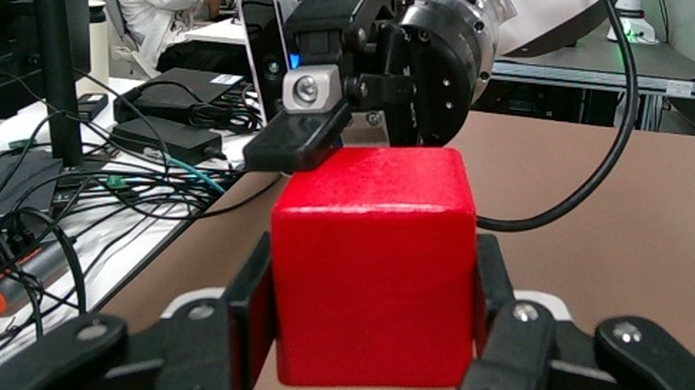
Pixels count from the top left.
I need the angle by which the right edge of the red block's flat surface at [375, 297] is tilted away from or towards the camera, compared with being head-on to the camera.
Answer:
4° towards
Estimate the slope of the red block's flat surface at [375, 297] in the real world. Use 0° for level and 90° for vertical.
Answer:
81°
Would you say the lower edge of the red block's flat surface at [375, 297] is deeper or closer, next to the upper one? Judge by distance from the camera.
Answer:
Deeper
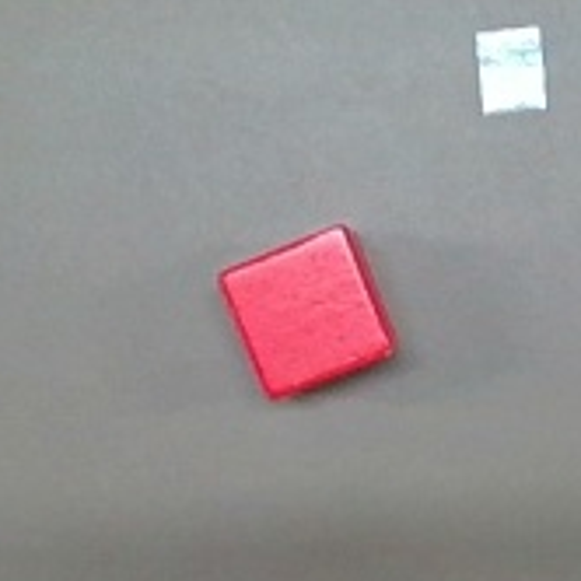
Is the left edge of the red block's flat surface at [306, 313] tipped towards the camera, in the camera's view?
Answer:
No
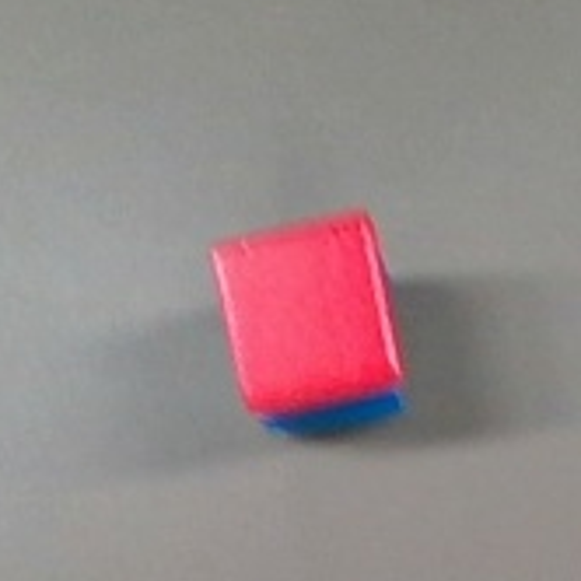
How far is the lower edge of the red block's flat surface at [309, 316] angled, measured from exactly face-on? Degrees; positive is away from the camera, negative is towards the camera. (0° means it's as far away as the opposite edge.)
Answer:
-3
